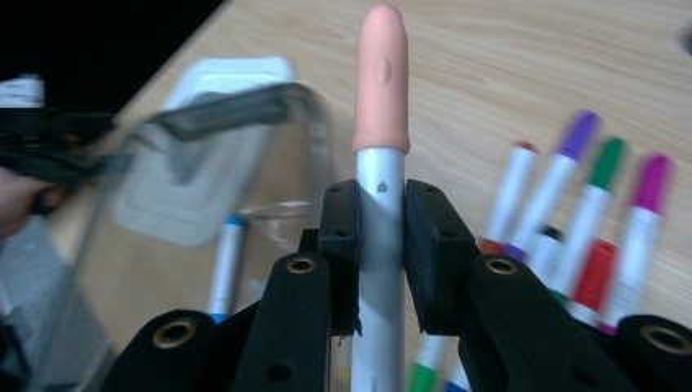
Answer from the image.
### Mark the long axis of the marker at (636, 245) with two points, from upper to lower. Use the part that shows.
(660, 154) and (613, 334)

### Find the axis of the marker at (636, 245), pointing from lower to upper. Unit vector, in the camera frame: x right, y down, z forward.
x=0.43, y=-0.87, z=0.24

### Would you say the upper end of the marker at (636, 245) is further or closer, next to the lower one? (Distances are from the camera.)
further

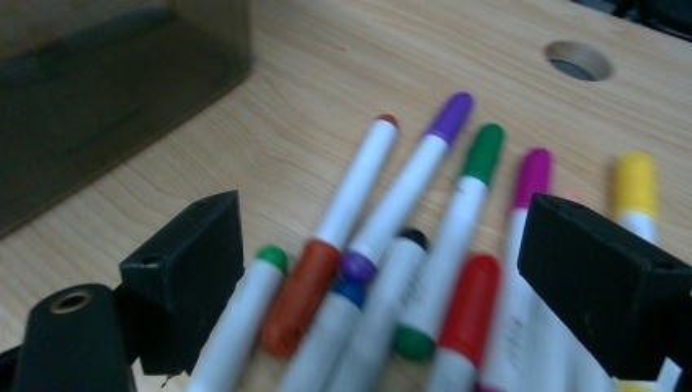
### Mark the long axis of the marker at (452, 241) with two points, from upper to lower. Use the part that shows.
(494, 124) and (408, 360)

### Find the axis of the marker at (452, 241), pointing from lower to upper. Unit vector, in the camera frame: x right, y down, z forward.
x=0.45, y=-0.73, z=0.51

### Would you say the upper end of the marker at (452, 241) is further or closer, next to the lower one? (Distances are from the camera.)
further

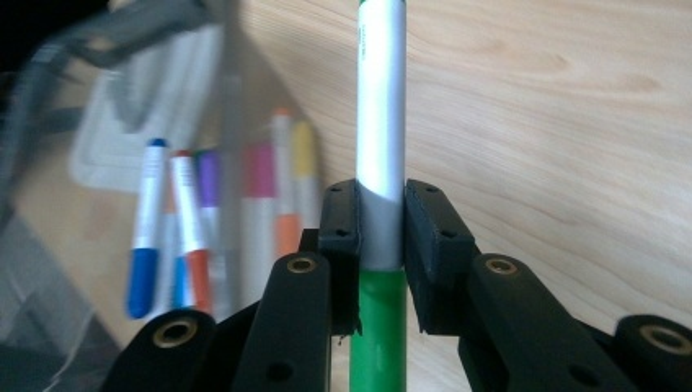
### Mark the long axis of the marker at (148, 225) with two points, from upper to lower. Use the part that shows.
(157, 138) and (139, 317)

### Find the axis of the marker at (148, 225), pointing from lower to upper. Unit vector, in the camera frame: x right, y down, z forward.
x=-0.08, y=-0.94, z=0.33

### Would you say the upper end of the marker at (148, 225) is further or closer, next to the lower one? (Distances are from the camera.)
further

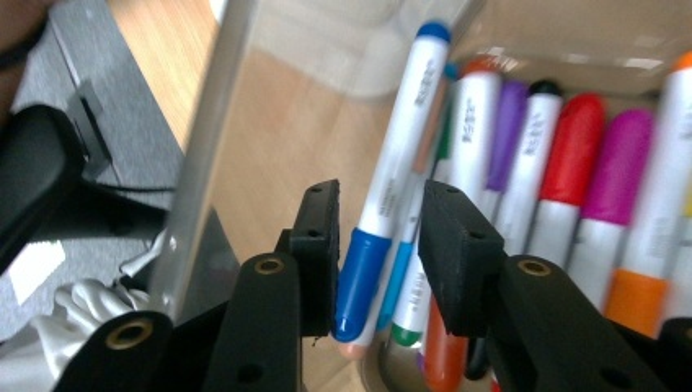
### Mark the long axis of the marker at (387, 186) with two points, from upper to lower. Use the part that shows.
(438, 23) and (338, 340)

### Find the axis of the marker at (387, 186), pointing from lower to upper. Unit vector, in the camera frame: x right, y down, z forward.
x=0.30, y=-0.95, z=-0.05

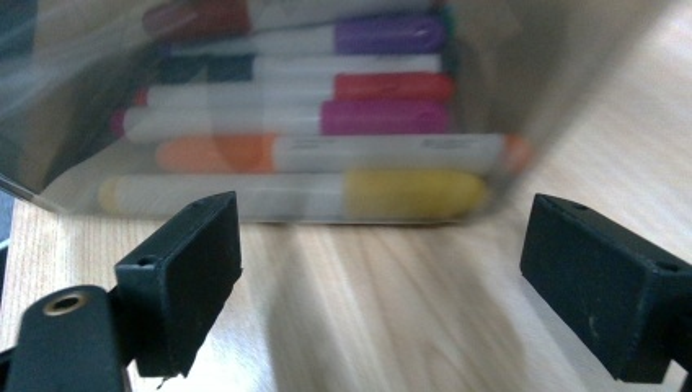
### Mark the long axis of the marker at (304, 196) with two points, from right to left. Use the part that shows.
(485, 197) and (100, 194)

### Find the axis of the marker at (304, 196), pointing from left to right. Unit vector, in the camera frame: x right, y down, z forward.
x=0.99, y=0.01, z=-0.13

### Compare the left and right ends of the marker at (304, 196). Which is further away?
the left end

